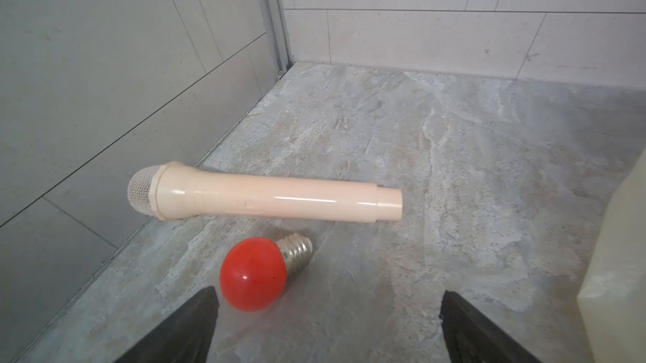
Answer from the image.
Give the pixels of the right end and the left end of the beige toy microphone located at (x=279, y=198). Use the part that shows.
(x=402, y=206) and (x=127, y=189)
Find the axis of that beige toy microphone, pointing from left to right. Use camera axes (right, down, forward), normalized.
x=0.99, y=0.06, z=-0.09
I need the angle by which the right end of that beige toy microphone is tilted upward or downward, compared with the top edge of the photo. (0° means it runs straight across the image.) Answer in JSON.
{"direction": "down", "degrees": 3}
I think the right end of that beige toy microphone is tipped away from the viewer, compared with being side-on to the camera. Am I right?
No
